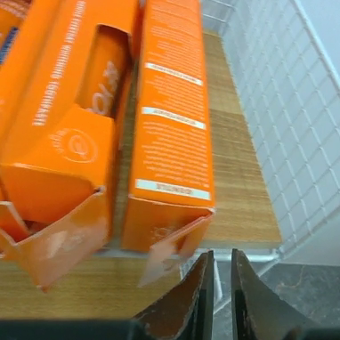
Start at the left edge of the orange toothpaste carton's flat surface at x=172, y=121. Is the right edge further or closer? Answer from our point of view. Further
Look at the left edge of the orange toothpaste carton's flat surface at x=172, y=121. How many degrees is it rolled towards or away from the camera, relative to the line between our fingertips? Towards the camera by 25 degrees
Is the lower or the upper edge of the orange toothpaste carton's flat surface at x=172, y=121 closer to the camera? The lower edge
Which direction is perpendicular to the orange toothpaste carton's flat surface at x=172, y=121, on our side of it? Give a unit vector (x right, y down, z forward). [0.30, -0.60, -0.74]
